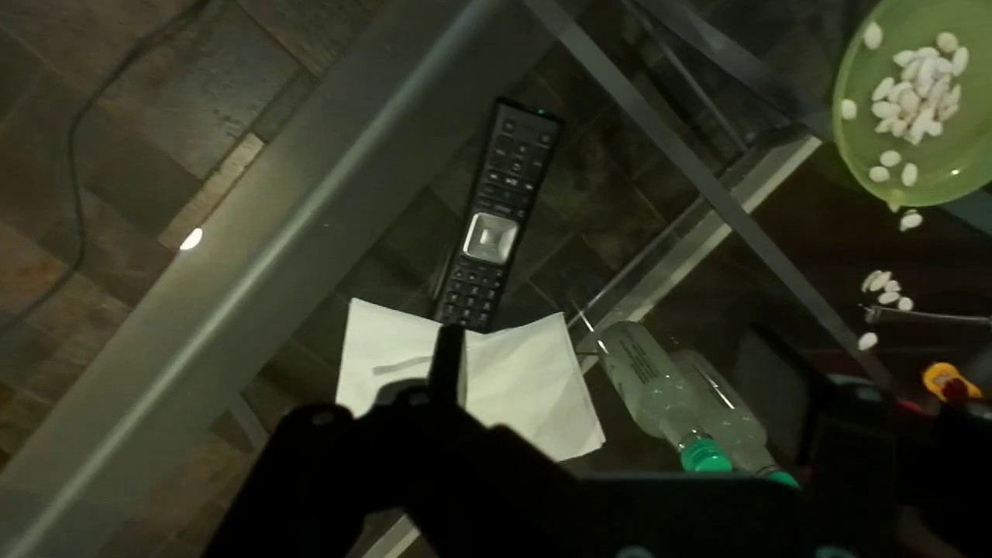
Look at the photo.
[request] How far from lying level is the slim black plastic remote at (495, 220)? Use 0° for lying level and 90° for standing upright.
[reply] 0 degrees
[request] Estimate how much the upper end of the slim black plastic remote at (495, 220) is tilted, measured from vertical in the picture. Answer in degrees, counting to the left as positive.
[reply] -19
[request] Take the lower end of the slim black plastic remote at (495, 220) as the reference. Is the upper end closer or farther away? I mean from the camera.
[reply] closer
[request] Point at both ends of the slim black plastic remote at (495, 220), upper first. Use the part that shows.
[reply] (534, 107) and (459, 328)
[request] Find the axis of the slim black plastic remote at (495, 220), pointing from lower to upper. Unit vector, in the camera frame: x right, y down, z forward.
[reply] x=0.32, y=-0.89, z=-0.33
